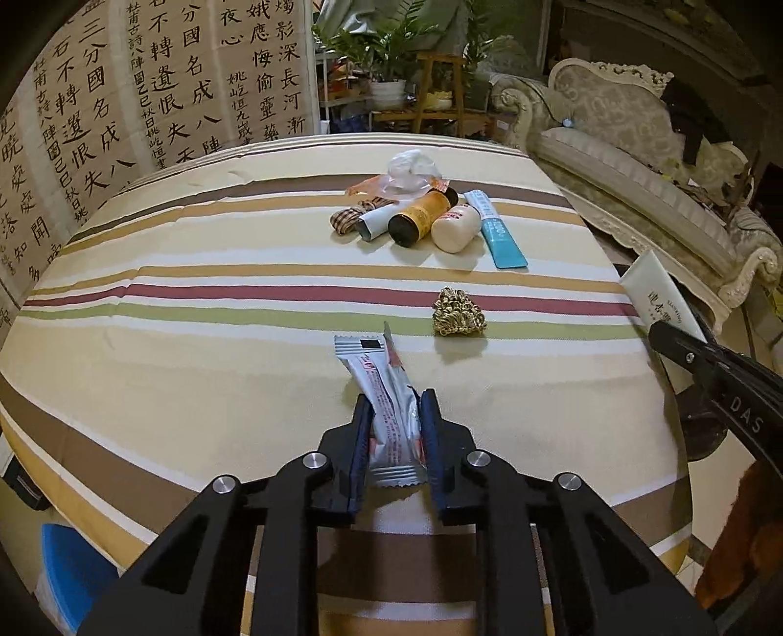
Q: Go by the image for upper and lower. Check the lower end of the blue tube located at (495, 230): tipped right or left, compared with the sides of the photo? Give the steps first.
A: Ends: lower (514, 274); upper (474, 187)
Result: right
